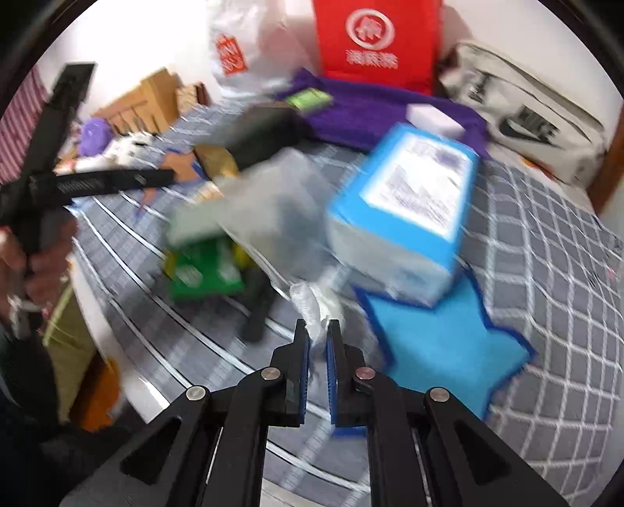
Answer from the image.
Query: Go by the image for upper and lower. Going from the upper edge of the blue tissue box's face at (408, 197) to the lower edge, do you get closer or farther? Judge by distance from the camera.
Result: closer
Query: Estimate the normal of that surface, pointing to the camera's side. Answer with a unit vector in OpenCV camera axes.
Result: [-0.14, -0.53, -0.83]
